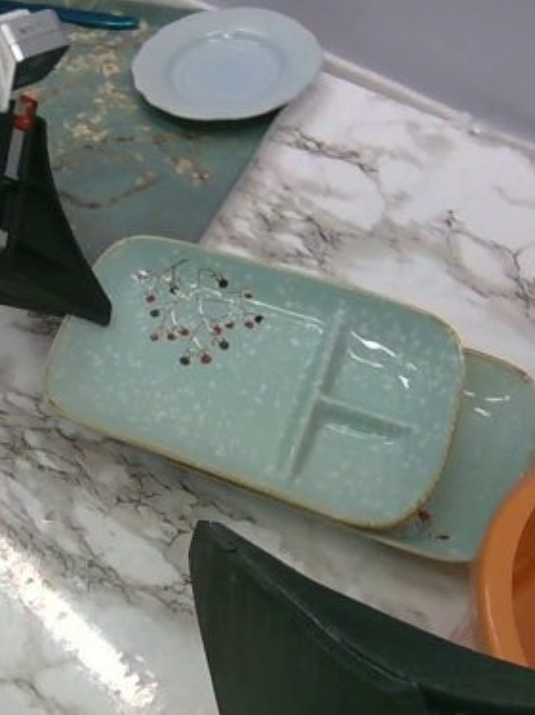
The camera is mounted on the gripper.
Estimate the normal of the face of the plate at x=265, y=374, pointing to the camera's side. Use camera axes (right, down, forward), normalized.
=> [0.08, -0.50, -0.86]
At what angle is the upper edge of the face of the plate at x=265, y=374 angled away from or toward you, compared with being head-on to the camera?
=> away by 29 deg
